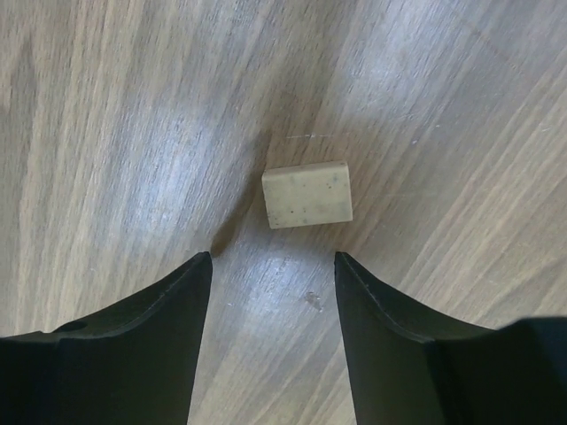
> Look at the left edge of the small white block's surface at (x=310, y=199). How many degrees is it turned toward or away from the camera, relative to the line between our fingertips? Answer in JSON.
{"direction": "away", "degrees": 11}
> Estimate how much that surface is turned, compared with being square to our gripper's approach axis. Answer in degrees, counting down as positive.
-31
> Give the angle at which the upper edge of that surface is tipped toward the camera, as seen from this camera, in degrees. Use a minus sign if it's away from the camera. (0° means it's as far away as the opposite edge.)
16
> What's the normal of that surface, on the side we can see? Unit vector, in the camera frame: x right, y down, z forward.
(-0.20, 0.31, -0.93)
